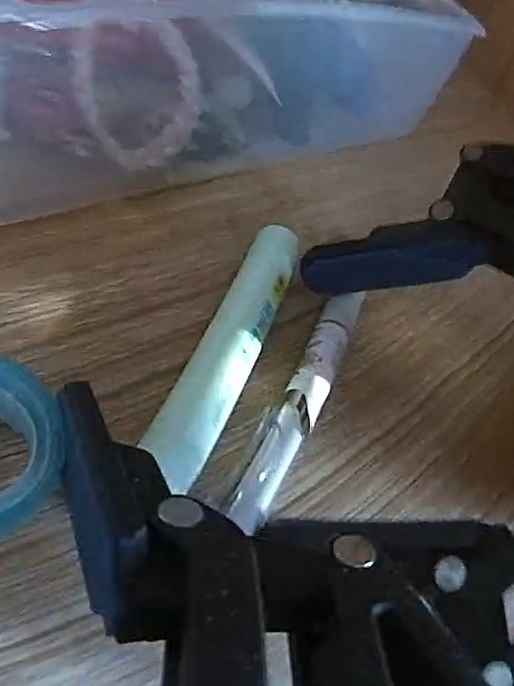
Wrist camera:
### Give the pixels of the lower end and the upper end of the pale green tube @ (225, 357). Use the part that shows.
(156, 482) and (284, 227)

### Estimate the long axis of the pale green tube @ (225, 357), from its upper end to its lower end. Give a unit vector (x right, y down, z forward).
x=-0.32, y=0.71, z=-0.63

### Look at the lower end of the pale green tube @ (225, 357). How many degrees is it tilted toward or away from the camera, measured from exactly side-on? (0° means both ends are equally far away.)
toward the camera by 39 degrees

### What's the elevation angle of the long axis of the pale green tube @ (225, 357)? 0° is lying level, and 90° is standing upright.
2 degrees

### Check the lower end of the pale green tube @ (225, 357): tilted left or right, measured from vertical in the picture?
left

